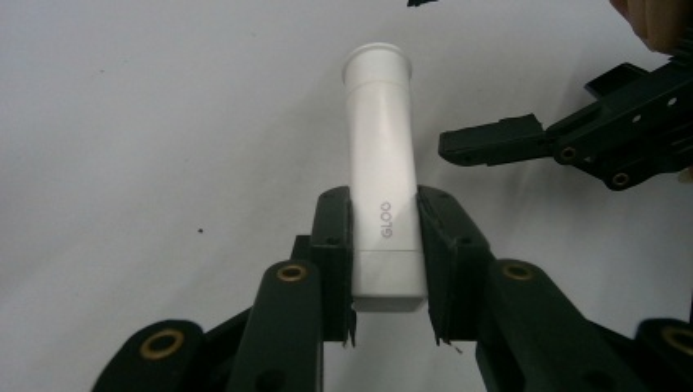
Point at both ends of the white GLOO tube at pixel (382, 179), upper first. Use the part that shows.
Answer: (374, 44) and (389, 311)
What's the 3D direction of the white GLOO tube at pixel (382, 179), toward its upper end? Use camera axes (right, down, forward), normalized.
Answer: x=-0.02, y=-0.94, z=0.34
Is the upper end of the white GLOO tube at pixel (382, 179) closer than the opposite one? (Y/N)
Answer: N
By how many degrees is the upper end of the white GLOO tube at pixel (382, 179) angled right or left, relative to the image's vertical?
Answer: left by 3 degrees
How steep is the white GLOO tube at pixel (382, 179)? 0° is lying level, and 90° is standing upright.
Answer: 11 degrees
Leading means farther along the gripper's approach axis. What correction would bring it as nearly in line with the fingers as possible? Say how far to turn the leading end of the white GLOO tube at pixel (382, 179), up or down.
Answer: turn it down by 53 degrees
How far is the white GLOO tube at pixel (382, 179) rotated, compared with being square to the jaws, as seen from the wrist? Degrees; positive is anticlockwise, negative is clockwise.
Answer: 1
